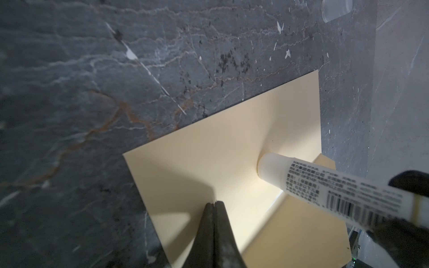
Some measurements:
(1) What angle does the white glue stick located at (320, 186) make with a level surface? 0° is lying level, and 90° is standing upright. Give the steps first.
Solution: Ends: right (428, 228); left (258, 161)
Axis, left to right (right, down, forward): [0.60, 0.18, -0.78]
Up: [0.60, 0.10, -0.79]
Result: 86°
